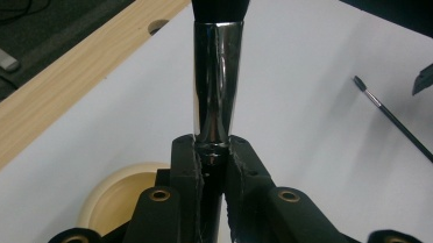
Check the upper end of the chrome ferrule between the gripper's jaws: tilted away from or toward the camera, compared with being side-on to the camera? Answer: toward the camera
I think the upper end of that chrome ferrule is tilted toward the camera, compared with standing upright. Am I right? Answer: nope
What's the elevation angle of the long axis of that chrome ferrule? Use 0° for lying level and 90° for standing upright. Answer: 55°
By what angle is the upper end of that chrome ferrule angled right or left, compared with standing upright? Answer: left by 13°
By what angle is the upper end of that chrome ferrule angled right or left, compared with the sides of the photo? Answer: right by 5°
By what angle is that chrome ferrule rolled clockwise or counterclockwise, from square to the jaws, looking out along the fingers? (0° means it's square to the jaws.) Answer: clockwise by 1°
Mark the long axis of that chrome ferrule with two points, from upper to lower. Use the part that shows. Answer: (221, 21) and (209, 164)
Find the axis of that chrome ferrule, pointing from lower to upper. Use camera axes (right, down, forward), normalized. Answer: [0.08, -0.91, -0.40]
